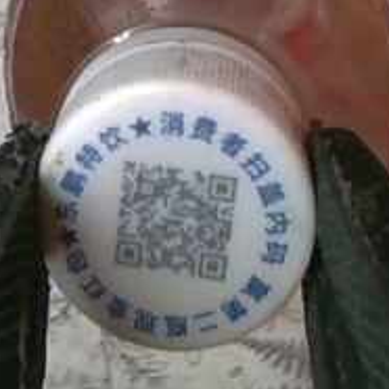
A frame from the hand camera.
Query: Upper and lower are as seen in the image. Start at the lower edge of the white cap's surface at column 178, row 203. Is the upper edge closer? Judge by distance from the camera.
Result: Yes.
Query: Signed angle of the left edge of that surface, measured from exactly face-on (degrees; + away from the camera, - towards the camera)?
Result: 7
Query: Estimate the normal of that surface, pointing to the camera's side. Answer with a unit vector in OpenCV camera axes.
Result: [-0.09, 0.51, -0.86]
